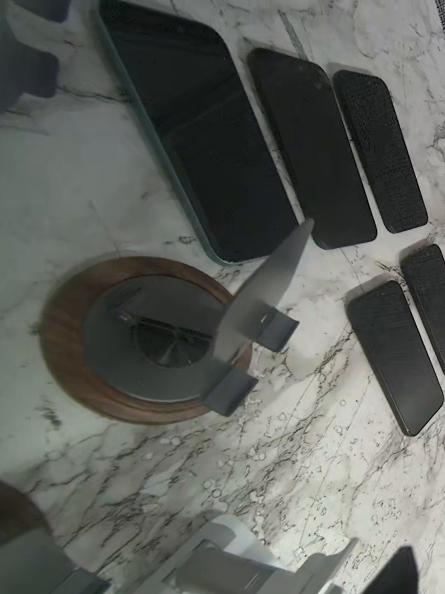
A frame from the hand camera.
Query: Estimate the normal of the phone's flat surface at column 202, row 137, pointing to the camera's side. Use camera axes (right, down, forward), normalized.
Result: [0.44, -0.17, -0.88]
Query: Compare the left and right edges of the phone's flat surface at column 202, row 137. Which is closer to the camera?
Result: left
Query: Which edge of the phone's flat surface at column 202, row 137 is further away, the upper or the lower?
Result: upper
